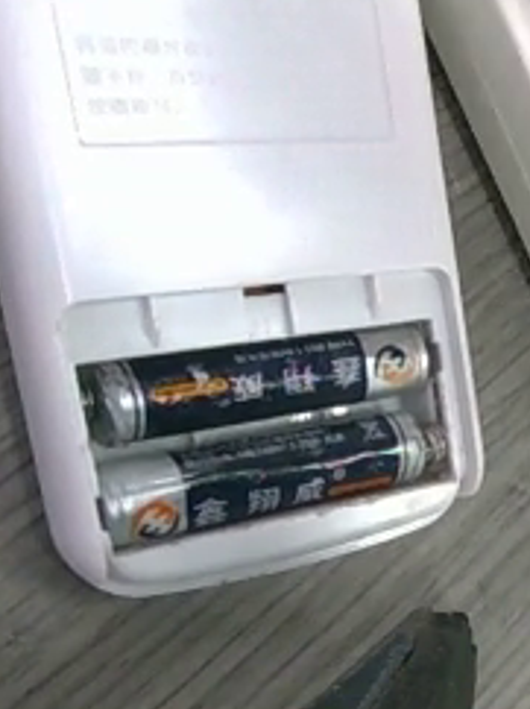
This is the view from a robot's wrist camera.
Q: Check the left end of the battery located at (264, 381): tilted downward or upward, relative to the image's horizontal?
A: Downward.
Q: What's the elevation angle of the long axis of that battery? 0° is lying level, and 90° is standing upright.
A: 2°.
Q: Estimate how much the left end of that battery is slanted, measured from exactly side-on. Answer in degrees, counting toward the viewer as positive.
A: 24
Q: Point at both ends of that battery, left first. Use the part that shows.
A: (84, 411) and (430, 353)
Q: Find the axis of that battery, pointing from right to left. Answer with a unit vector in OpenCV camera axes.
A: x=-0.90, y=0.16, z=-0.41
